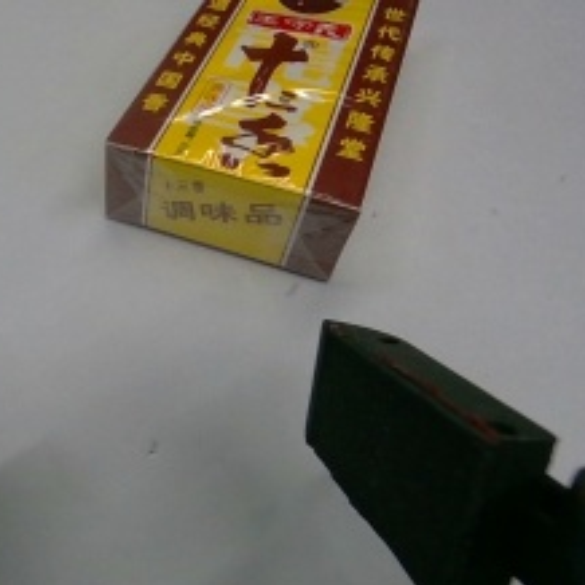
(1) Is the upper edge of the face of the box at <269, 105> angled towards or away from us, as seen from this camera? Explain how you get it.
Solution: Normal (right, down, forward): (0.25, -0.63, -0.74)
Result: Away from us
